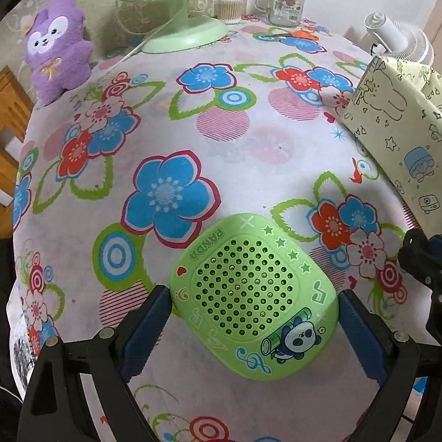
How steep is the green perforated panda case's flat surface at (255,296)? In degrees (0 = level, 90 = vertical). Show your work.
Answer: Normal (right, down, forward): [-0.14, -0.34, -0.93]
Up: [-0.07, -0.36, -0.93]
Result: 4°
